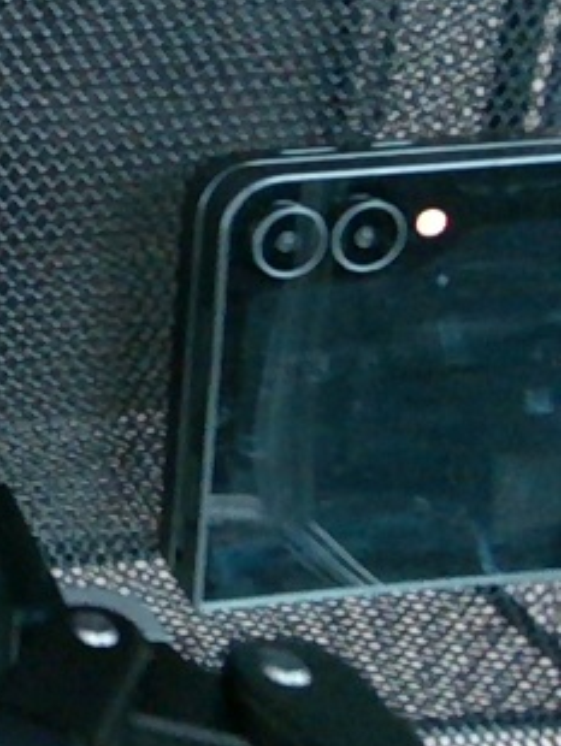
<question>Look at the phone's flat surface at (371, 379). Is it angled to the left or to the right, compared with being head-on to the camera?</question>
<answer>To the right</answer>
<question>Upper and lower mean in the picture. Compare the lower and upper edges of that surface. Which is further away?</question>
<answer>The lower edge</answer>
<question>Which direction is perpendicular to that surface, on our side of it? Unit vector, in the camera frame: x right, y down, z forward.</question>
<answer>(0.46, 0.45, -0.77)</answer>
